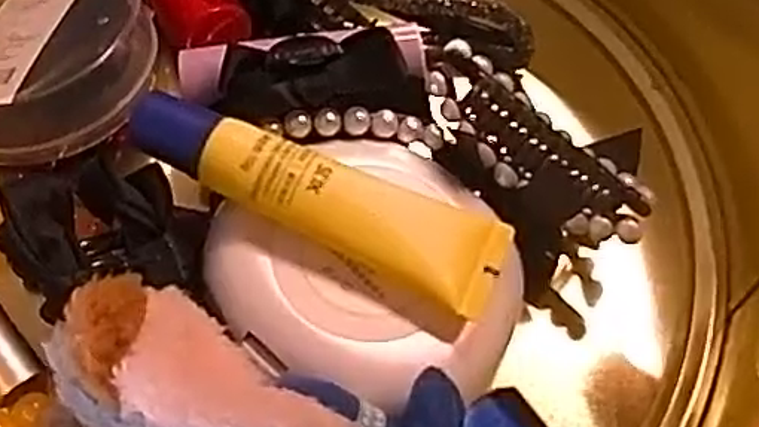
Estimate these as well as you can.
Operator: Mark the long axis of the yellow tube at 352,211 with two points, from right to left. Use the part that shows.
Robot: 499,280 and 203,142
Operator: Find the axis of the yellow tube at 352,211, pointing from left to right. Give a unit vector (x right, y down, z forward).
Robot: [0.91, 0.42, -0.02]
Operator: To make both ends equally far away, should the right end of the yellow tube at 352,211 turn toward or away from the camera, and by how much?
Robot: turn it 3 degrees away from the camera
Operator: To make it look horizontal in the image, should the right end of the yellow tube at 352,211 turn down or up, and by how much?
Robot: turn it 25 degrees up
